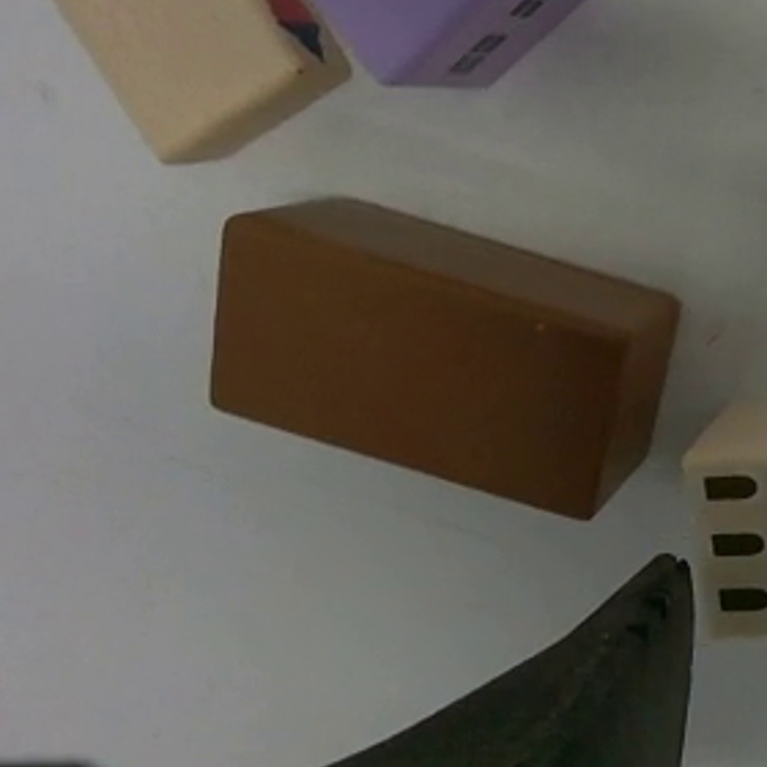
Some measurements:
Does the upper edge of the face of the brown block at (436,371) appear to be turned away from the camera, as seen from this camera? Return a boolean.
false
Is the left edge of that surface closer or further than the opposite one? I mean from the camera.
further
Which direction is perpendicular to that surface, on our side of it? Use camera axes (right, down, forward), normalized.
[-0.48, 0.27, -0.84]
